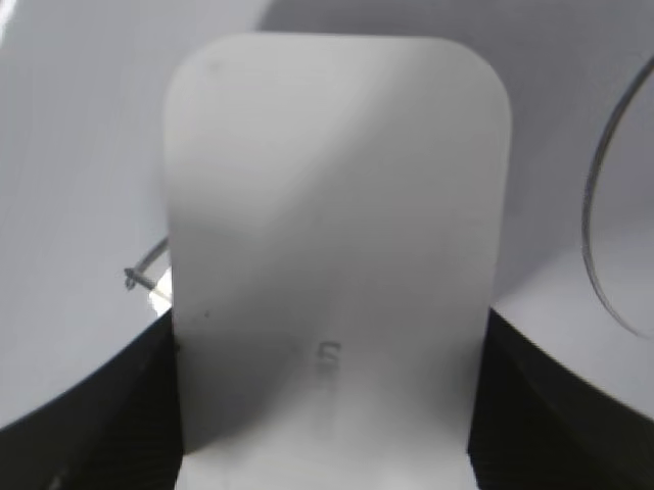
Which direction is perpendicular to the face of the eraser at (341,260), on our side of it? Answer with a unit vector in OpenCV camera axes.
(-0.02, 0.25, -0.97)
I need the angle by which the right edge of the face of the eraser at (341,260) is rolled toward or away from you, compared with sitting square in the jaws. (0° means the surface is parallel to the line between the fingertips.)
2 deg toward
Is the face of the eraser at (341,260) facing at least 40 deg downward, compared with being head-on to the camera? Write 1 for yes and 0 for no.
0
